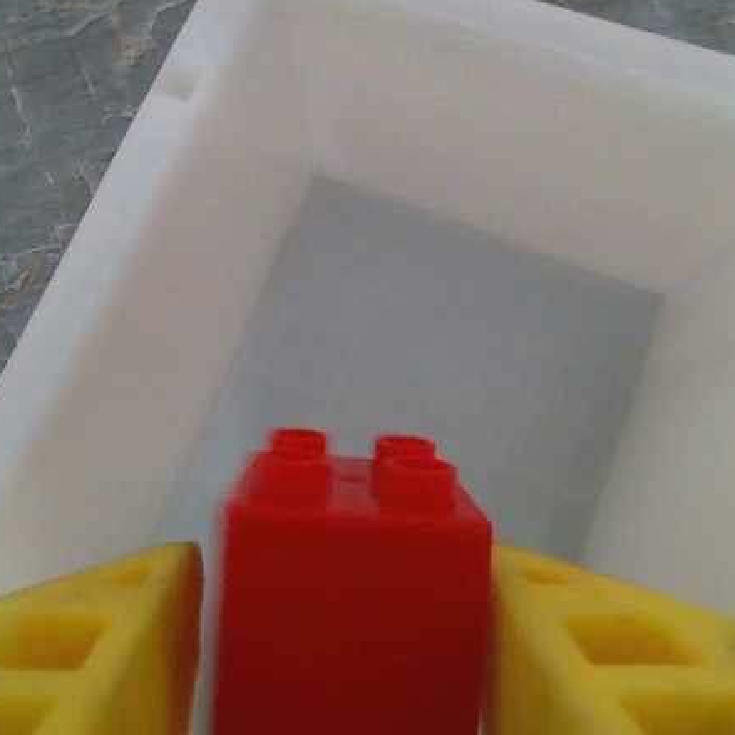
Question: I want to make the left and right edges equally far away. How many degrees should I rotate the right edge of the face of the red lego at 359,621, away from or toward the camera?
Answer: turn it 5° toward the camera

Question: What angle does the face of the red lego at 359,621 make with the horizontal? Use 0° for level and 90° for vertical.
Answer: 20°

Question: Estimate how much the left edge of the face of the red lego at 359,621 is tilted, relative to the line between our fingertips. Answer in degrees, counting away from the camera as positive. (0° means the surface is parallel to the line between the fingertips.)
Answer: -3

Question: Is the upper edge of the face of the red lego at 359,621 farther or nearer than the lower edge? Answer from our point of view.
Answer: nearer

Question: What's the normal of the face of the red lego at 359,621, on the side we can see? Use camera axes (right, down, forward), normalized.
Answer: [0.10, 0.12, -0.99]

